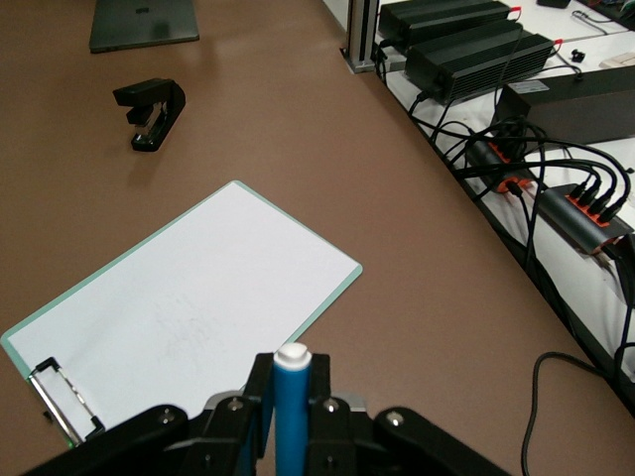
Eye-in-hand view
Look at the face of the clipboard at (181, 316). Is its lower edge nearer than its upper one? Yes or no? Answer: Yes.
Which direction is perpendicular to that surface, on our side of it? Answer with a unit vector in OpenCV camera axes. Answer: [0.01, -0.64, -0.77]
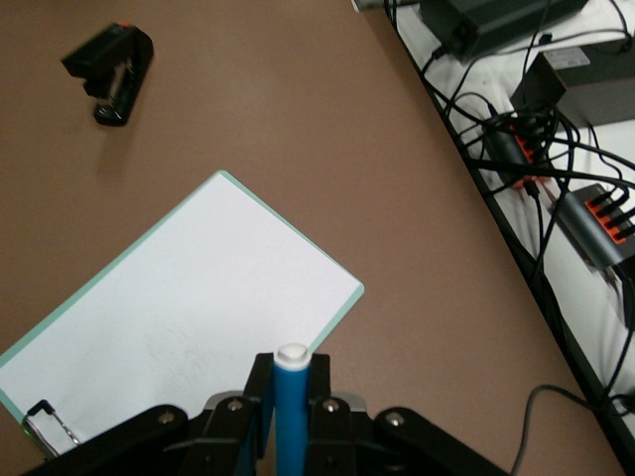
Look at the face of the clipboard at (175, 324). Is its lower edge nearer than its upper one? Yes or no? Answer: Yes.
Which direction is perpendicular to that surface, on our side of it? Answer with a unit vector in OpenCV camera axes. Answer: [0.05, -0.41, -0.91]
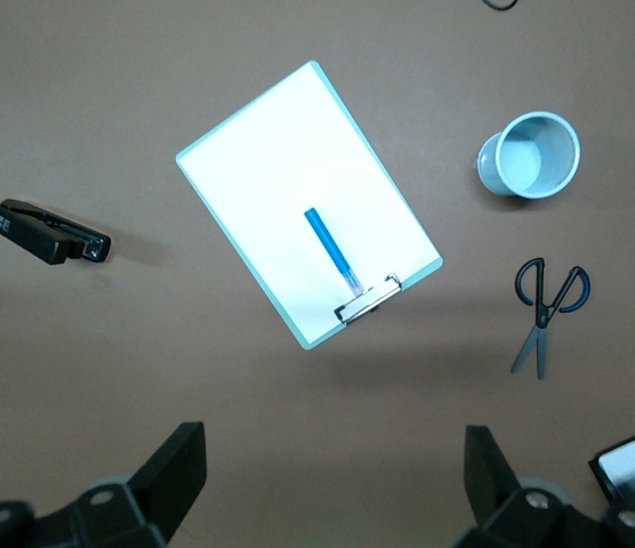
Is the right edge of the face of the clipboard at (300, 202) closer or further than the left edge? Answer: Closer.
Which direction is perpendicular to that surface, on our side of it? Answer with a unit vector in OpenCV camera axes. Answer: [-0.15, 0.12, -0.98]
